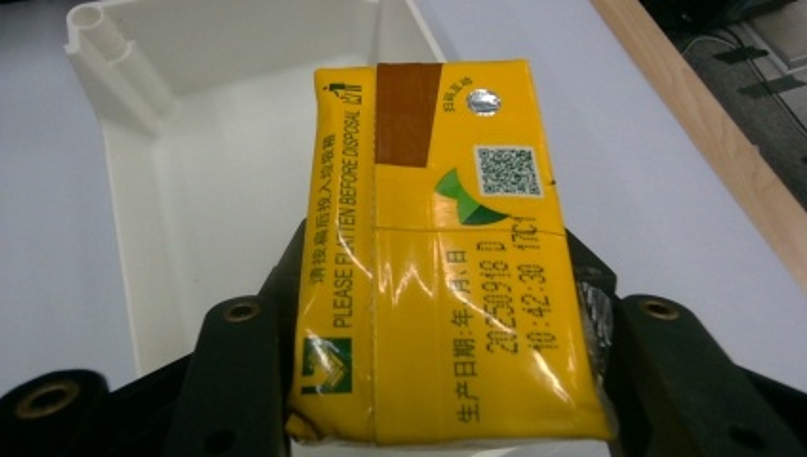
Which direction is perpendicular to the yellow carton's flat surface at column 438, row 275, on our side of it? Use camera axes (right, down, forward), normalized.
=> (-0.02, -0.39, -0.92)
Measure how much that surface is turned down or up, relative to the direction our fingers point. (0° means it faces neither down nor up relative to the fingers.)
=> Up by 41 deg
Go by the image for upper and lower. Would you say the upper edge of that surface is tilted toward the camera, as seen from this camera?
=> No
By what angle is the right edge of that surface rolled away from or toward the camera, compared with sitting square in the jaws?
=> Toward by 2 deg
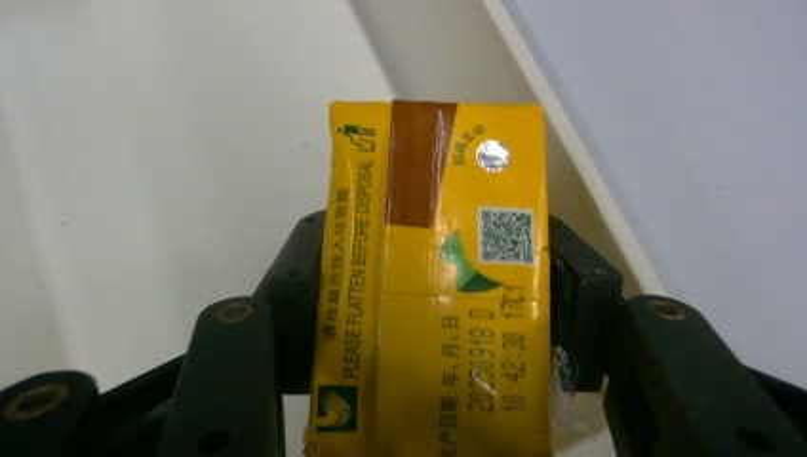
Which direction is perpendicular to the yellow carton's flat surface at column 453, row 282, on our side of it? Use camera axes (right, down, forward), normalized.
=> (-0.03, -0.20, -0.98)
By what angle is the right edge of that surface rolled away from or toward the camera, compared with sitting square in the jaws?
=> Toward by 2 deg
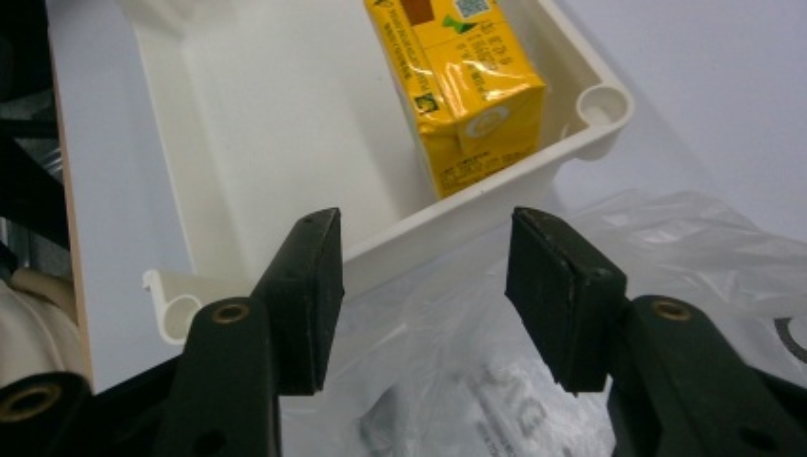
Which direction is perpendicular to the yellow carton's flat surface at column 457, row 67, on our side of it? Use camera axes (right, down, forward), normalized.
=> (-0.21, -0.27, -0.94)
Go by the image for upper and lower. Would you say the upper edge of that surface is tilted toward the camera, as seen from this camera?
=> No
